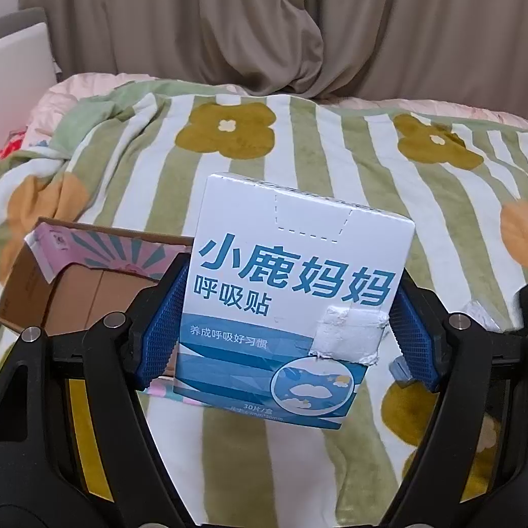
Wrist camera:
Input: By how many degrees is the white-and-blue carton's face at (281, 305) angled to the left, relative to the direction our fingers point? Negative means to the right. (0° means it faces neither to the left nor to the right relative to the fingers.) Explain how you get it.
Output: Normal (right, down, forward): [-0.13, 0.24, -0.96]
Fingers: [0.06, -0.52, 0.85]
Result: 4
